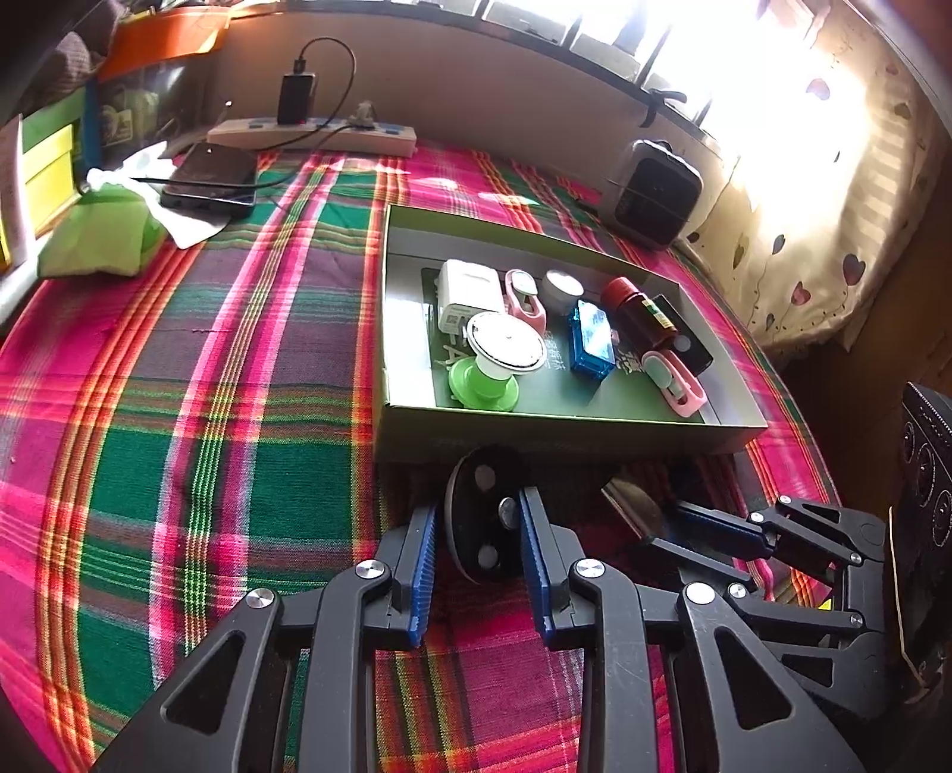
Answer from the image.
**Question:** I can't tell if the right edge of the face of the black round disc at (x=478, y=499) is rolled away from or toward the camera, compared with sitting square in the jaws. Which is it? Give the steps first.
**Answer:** Normal (right, down, forward): (0.48, -0.45, -0.75)
Line between the fingertips: (1.00, 0.01, 0.02)
Result: Away.

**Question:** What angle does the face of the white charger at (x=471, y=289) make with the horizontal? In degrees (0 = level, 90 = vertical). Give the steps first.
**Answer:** Normal (right, down, forward): (0.30, -0.60, -0.74)
Up: (0.31, -0.61, -0.73)
Result: 1°.

